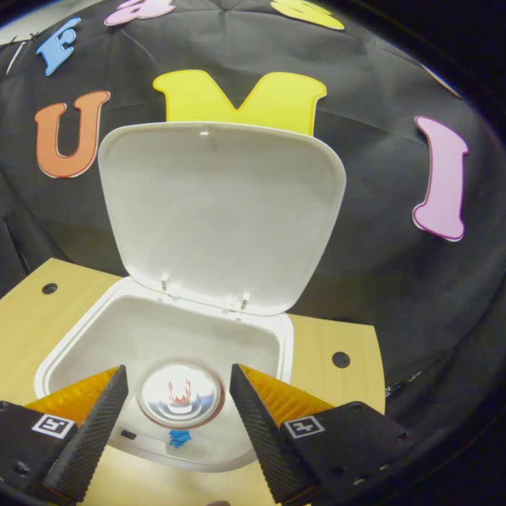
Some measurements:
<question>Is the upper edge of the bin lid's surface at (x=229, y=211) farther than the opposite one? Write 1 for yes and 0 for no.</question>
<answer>0</answer>
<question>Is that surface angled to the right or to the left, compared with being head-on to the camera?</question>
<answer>To the left.</answer>
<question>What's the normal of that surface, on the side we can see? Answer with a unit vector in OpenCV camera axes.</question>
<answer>(-0.14, 0.57, -0.81)</answer>
